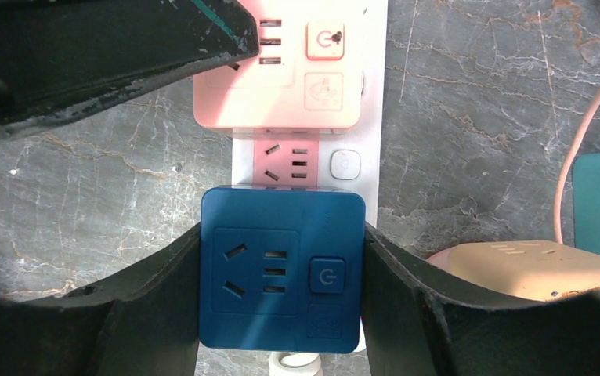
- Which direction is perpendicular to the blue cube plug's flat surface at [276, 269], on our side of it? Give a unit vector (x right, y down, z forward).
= x=0.02, y=0.00, z=-1.00
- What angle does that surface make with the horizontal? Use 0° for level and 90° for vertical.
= 4°
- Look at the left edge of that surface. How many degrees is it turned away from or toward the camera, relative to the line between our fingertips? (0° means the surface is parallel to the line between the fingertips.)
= away by 1°
